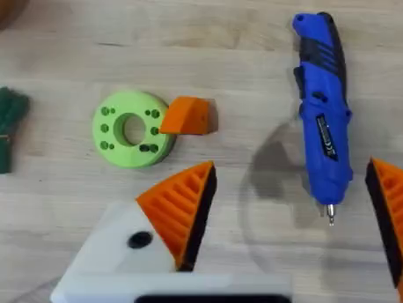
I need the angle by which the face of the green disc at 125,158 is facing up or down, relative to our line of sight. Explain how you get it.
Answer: Normal (right, down, forward): (-0.30, 0.04, -0.95)
Result: 4 deg down.
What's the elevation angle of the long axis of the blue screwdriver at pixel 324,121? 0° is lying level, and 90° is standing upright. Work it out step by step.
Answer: Ends: upper 316,11; lower 331,225
Axis, lower to upper (right, down, forward): (-0.07, -1.00, 0.02)
Up: (-0.29, 0.05, -0.96)
Result: 3 deg.
